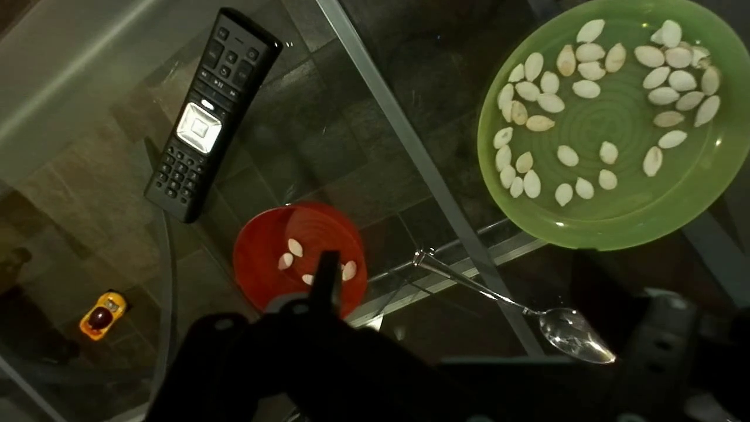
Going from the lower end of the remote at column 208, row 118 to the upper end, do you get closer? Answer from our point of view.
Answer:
yes
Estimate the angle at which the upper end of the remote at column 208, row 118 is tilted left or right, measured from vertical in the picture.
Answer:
right by 23°
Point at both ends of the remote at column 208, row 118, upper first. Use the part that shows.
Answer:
column 251, row 18 and column 166, row 216
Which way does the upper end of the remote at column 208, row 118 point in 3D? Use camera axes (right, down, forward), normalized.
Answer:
[0.51, -0.76, -0.40]
